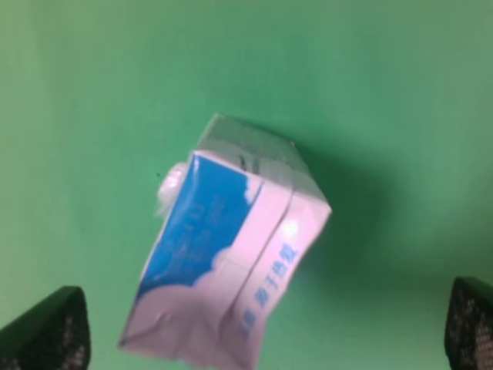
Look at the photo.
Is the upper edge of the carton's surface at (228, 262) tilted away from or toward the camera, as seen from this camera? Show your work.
Normal (right, down, forward): (-0.02, 0.28, -0.96)
Result: toward the camera
